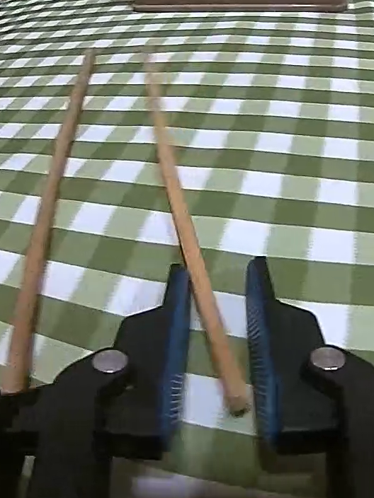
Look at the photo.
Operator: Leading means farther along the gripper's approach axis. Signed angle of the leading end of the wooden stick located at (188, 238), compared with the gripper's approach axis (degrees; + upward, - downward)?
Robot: 22
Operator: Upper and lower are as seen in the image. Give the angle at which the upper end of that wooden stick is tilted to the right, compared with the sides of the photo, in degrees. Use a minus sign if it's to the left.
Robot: -15
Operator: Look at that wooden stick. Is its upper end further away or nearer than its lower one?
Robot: further away
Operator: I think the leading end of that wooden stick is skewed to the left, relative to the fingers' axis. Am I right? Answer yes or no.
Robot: yes
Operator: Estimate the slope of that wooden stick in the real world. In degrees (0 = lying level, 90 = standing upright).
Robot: 1°
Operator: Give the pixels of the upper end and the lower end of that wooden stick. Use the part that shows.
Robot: (143, 60) and (238, 414)
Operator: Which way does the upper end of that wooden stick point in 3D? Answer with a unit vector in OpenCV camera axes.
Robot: (-0.18, -0.71, 0.68)
